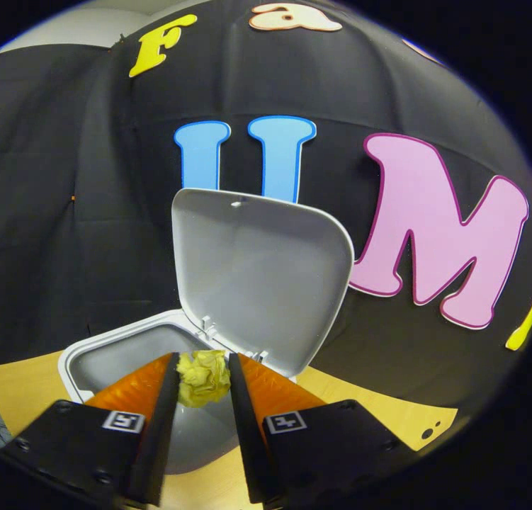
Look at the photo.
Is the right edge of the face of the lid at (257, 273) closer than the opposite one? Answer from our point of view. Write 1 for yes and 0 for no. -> 1
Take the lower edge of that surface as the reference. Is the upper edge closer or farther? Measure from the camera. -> closer
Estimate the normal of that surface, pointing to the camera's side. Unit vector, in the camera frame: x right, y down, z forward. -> [-0.56, 0.27, -0.78]
